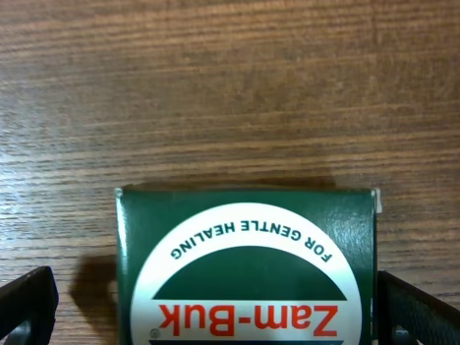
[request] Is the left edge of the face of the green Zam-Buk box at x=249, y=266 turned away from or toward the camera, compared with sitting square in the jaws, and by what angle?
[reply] away by 1 deg
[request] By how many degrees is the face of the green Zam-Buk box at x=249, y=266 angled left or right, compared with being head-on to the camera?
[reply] right by 5 deg
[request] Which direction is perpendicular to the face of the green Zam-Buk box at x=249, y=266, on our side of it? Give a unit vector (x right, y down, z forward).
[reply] [0.02, 0.01, -1.00]
